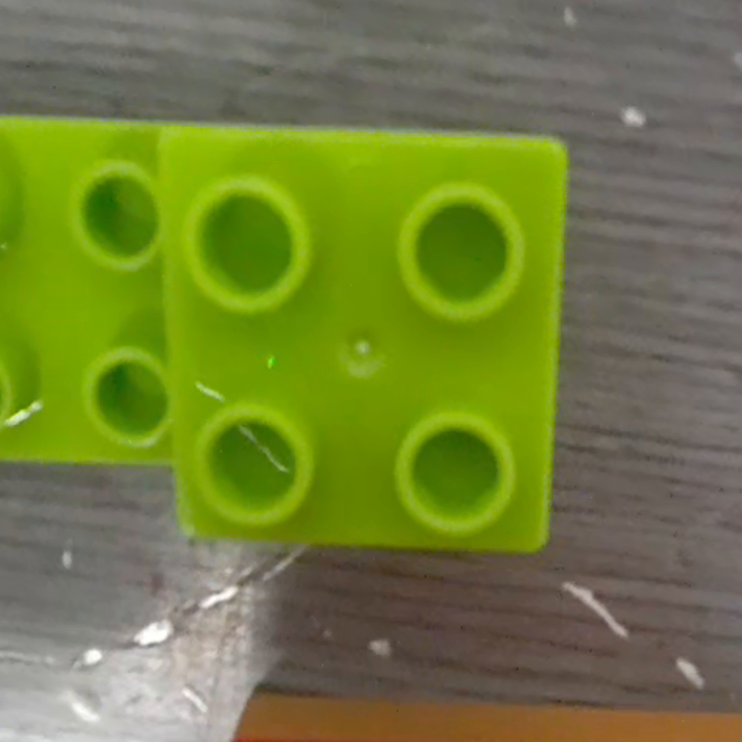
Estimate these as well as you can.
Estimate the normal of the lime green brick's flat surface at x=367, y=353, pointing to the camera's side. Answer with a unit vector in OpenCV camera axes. [-0.20, 0.18, -0.96]
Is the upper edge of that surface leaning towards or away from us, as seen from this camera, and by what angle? 10° towards
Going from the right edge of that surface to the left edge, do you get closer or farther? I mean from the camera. farther
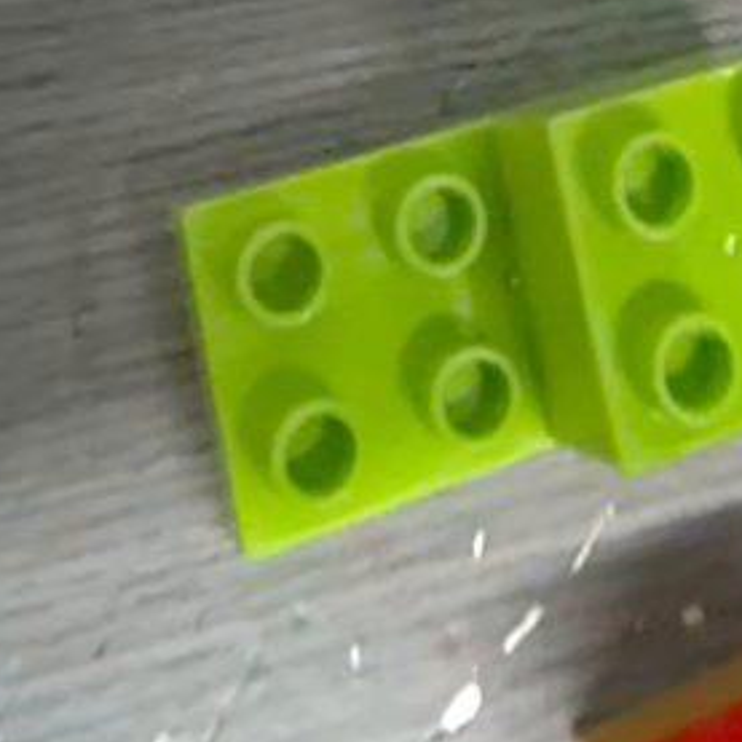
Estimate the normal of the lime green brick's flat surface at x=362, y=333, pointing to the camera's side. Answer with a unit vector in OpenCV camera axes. [0.23, 0.12, -0.97]
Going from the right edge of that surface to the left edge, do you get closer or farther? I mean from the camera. closer
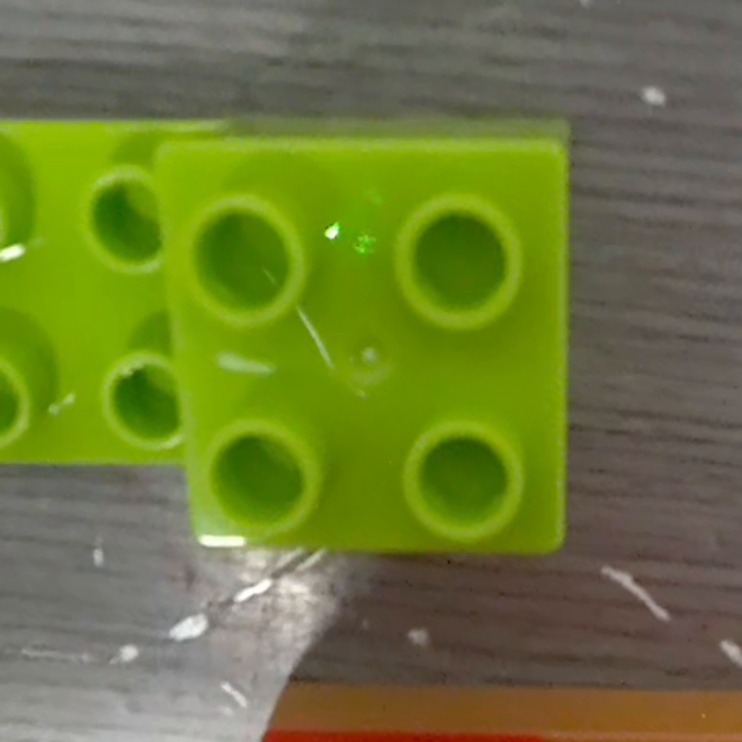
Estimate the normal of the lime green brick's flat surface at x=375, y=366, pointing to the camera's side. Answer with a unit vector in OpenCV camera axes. [-0.23, 0.32, -0.92]
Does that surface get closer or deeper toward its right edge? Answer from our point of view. closer
